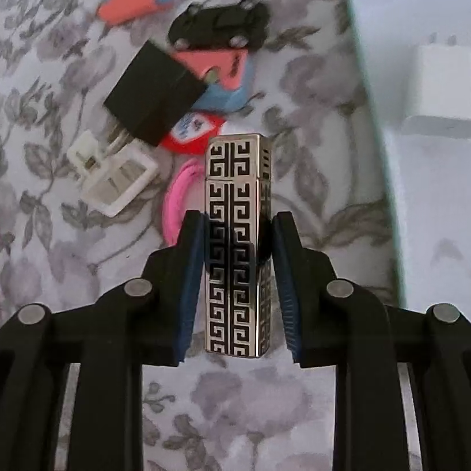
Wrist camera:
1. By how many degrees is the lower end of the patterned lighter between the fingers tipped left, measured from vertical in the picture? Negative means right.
1
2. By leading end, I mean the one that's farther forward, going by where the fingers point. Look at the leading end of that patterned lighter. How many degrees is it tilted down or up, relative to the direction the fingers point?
up by 63°
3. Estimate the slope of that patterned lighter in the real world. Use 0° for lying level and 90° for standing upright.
10°
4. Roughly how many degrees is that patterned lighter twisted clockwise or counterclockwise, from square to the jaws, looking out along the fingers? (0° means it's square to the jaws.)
0°
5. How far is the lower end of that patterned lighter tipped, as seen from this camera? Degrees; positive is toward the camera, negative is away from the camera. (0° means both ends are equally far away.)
-7
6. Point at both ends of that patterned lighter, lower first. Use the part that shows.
x=236, y=357 and x=238, y=133
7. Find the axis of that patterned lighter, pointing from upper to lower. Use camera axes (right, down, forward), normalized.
x=-0.01, y=1.00, z=0.08
